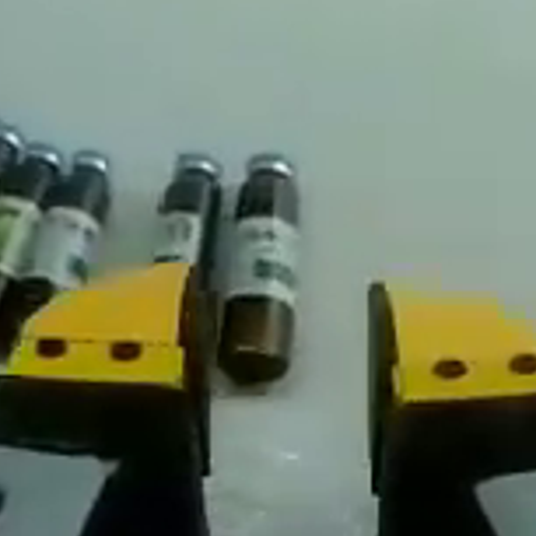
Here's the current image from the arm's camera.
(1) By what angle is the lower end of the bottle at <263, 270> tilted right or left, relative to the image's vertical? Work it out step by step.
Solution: Ends: lower <252, 384>; upper <274, 155>
Result: 6 degrees left
